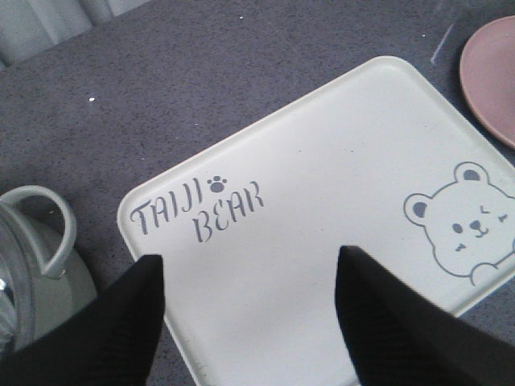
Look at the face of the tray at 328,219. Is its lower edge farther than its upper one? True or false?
false
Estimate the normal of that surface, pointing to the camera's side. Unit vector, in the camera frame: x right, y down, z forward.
x=-0.01, y=-0.36, z=-0.93
